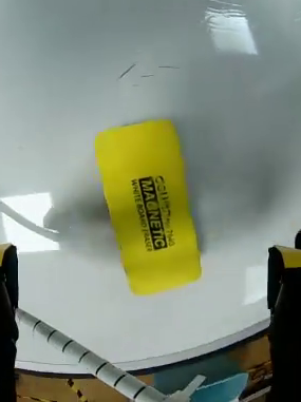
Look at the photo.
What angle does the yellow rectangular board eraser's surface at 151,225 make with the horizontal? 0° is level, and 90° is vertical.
1°.
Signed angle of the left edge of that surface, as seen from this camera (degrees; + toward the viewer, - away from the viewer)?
8
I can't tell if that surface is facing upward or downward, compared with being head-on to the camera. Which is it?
Down.
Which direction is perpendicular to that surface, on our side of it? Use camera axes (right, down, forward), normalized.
x=0.13, y=0.16, z=-0.98
